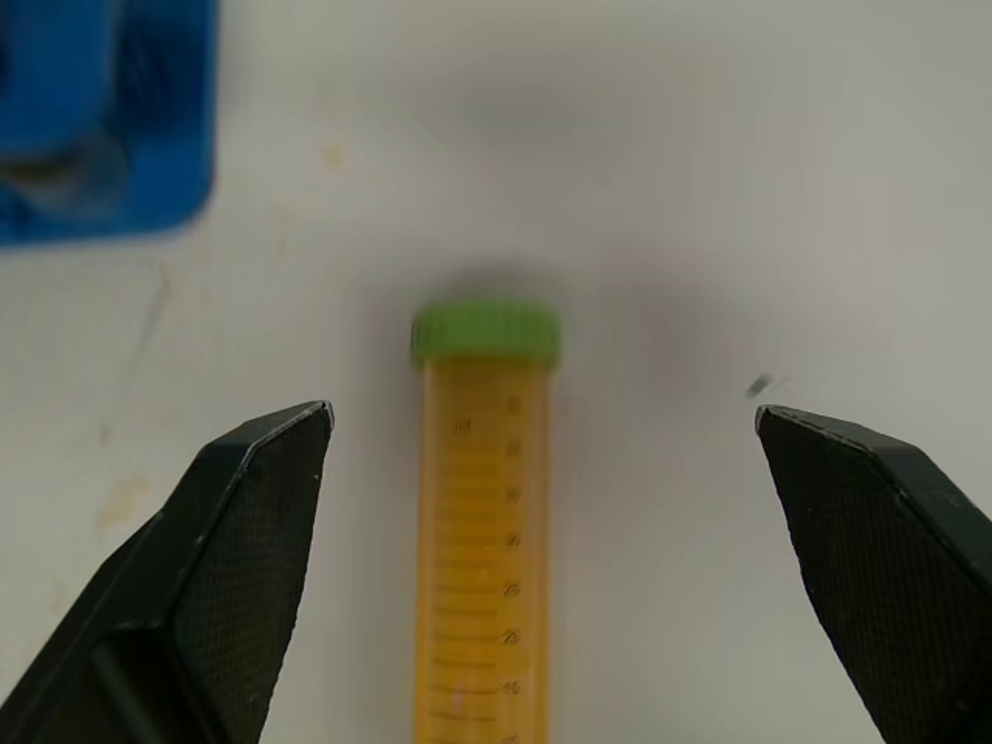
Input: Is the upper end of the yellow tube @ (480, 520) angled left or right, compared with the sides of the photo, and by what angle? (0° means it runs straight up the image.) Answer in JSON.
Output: {"direction": "none", "degrees": 0}
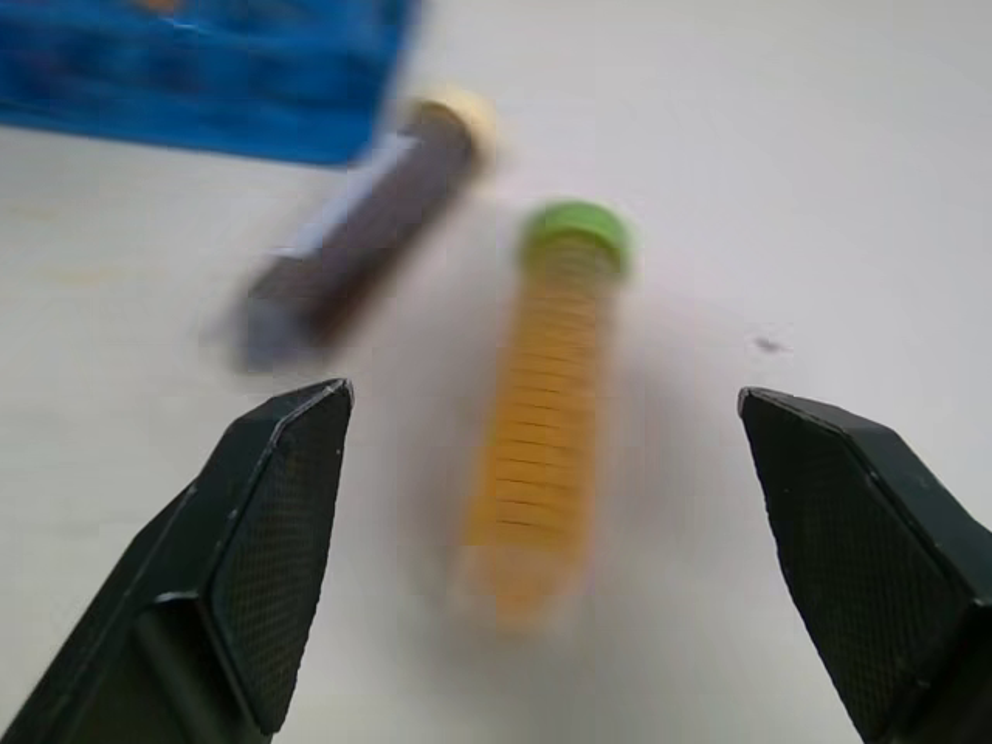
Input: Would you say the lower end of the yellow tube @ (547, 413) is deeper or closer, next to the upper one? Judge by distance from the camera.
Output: Closer.
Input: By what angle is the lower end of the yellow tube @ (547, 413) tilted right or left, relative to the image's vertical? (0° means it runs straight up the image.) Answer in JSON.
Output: {"direction": "left", "degrees": 7}
